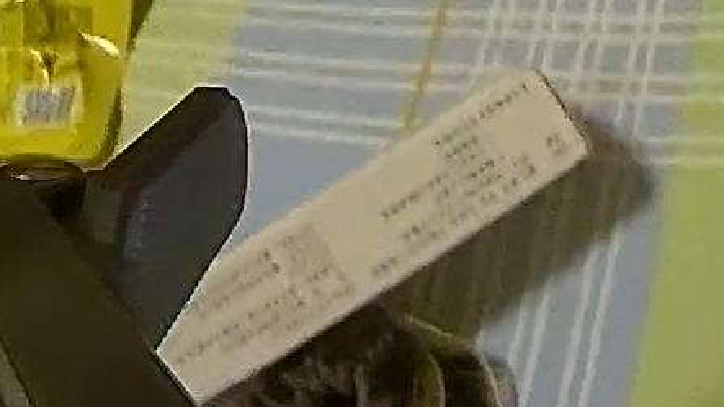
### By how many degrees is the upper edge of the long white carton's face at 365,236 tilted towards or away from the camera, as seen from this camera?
7 deg towards

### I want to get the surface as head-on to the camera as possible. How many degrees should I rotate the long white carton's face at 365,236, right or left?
turn it 2 deg left

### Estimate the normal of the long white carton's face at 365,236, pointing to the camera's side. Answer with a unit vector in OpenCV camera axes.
[0.02, 0.09, -1.00]

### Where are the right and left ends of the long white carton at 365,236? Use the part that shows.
563,100 and 165,366

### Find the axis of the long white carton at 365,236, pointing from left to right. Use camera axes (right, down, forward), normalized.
[0.82, -0.56, -0.03]

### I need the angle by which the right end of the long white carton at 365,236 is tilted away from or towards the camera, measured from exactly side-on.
3 deg towards

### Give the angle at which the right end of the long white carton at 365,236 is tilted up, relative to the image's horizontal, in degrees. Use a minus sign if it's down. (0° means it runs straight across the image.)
34

